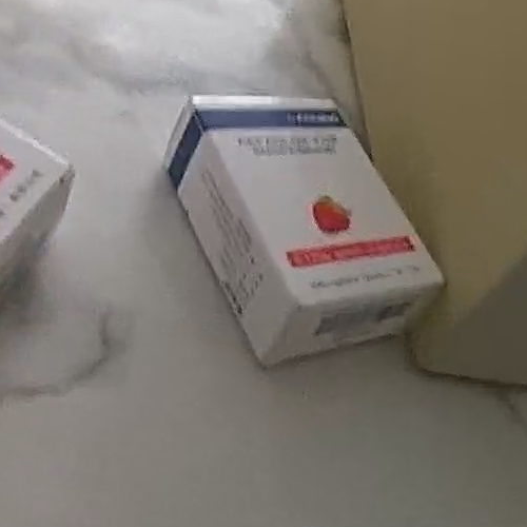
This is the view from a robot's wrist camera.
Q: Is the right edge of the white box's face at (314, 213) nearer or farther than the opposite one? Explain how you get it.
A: Normal (right, down, forward): (0.36, -0.62, -0.70)
Result: Farther
